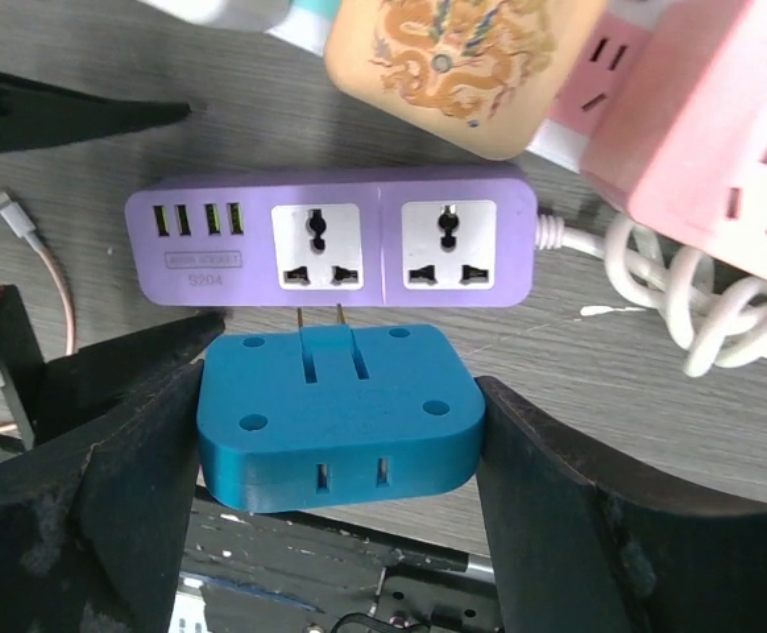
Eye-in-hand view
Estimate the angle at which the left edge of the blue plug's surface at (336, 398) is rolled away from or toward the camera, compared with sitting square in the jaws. 1 deg toward
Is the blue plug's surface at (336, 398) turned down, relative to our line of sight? no
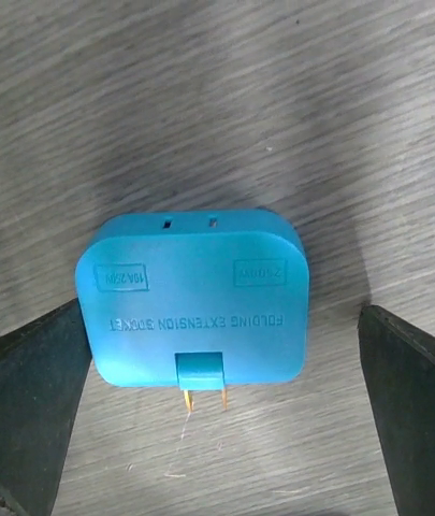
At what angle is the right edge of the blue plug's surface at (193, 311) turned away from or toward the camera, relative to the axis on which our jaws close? 0 deg
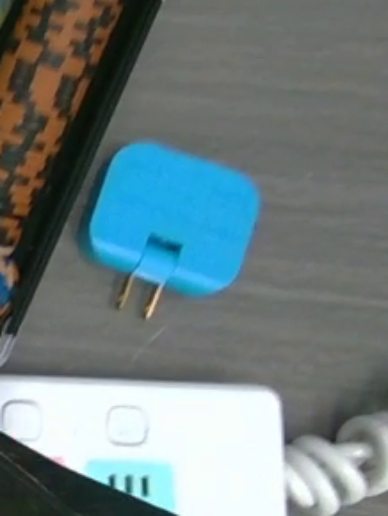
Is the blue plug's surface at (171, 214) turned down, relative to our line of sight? no
